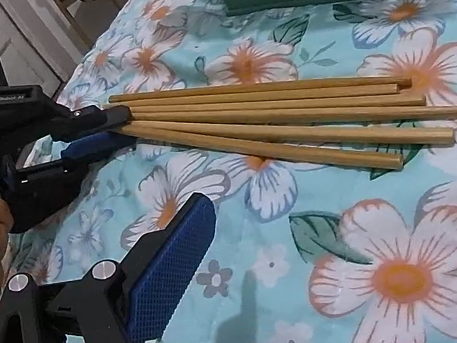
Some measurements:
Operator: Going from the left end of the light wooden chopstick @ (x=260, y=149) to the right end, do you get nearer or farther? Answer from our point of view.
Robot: Nearer
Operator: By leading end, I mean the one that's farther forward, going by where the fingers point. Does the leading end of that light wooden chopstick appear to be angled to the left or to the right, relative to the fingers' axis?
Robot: Left
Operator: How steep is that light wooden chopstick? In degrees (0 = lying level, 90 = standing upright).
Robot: 2°
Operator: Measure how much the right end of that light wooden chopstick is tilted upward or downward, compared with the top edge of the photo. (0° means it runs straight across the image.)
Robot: 7° down
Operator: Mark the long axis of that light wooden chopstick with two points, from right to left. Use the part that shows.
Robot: (x=403, y=163) and (x=119, y=128)
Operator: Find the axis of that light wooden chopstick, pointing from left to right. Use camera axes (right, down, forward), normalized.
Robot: x=0.79, y=0.13, z=-0.60
